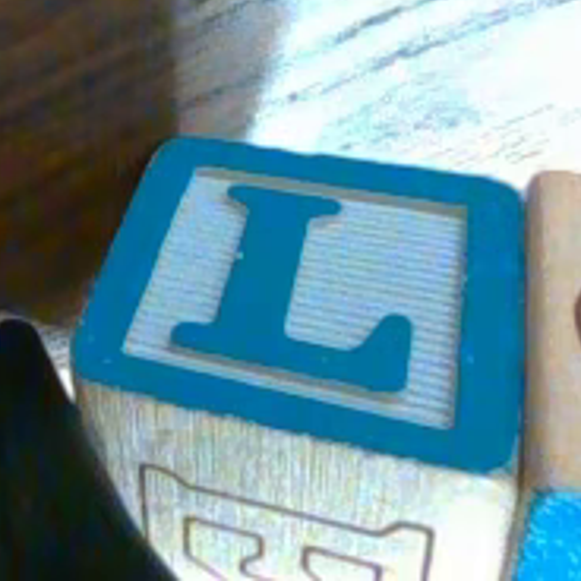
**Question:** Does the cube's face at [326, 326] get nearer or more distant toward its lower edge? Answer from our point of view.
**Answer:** Nearer.

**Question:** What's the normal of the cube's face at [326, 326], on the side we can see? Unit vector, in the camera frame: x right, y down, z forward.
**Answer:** x=0.05, y=-0.64, z=-0.77

